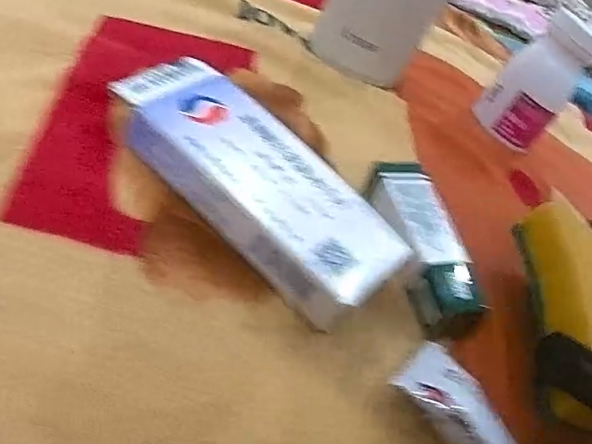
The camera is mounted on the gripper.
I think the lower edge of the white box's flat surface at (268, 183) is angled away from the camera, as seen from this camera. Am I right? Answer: Nope.
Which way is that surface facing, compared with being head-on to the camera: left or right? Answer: Right.
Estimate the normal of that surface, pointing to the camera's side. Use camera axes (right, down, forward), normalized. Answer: x=0.36, y=-0.60, z=-0.71
